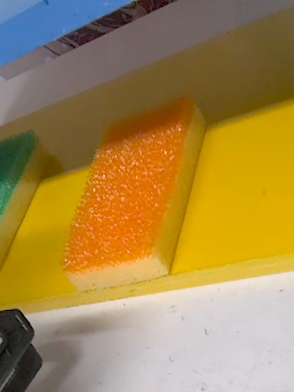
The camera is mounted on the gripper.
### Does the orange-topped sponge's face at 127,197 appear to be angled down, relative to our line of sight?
No.

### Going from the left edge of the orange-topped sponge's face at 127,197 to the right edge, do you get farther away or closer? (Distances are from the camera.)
Closer.

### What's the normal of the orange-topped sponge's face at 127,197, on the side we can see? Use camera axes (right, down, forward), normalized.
[-0.52, -0.67, -0.53]

